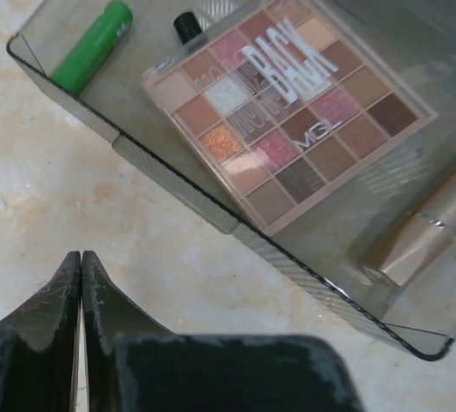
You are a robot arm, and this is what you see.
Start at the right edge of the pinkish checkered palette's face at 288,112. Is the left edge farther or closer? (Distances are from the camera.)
closer

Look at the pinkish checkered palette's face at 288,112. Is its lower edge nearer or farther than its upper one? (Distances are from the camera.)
nearer

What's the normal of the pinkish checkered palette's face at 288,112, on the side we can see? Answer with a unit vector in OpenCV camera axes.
(0.22, -0.17, -0.96)

